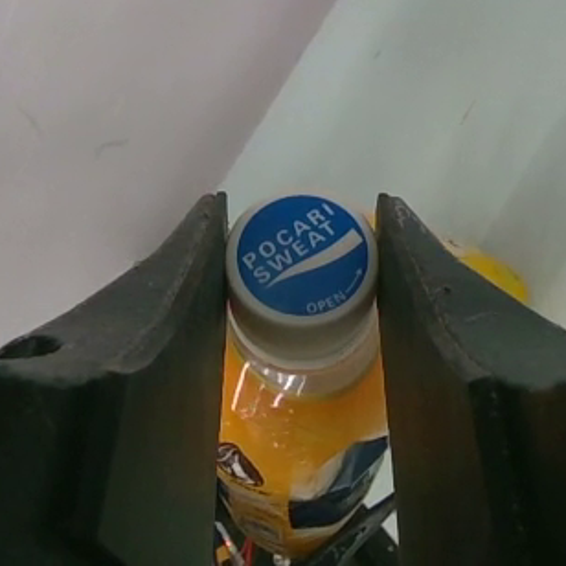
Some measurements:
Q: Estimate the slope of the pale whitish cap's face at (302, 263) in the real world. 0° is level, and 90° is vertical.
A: 39 degrees.
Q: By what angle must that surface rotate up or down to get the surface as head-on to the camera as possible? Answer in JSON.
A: {"turn": "down", "degrees": 19}
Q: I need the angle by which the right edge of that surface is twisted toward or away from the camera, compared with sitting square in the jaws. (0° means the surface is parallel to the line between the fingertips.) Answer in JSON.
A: {"direction": "none", "degrees": 0}
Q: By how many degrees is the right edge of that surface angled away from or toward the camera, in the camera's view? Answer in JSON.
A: {"direction": "toward", "degrees": 1}
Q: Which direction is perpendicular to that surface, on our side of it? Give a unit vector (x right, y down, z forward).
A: [-0.04, -0.30, -0.95]
